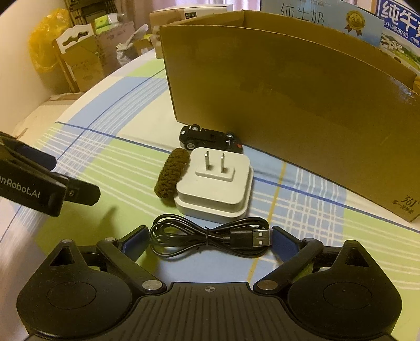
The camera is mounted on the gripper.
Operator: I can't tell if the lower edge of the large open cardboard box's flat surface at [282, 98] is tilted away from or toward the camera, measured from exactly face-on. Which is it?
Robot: away from the camera
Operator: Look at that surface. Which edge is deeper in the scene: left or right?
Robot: the left edge
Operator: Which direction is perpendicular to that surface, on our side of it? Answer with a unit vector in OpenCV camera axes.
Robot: (-0.51, 0.70, -0.50)
